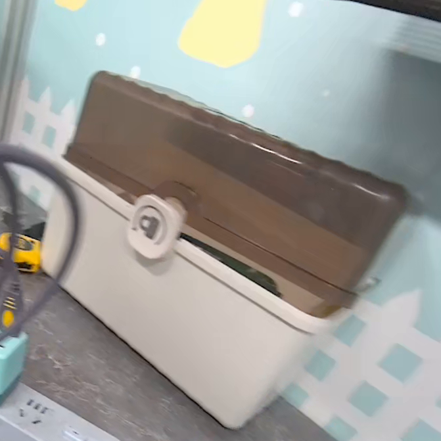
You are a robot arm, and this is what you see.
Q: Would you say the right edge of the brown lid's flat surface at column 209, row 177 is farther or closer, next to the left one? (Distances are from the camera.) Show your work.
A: Normal (right, down, forward): x=-0.36, y=-0.14, z=-0.92
Result: Closer.
